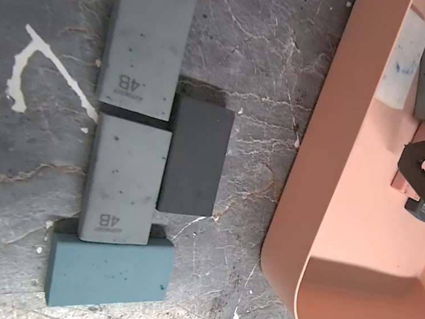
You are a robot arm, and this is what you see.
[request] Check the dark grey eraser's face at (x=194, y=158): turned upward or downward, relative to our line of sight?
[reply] down
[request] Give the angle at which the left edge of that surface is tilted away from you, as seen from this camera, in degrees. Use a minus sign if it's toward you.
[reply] -22
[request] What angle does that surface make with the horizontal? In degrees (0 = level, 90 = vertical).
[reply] 1 degree
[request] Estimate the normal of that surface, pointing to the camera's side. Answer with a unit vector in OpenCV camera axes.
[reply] [0.41, 0.21, -0.89]
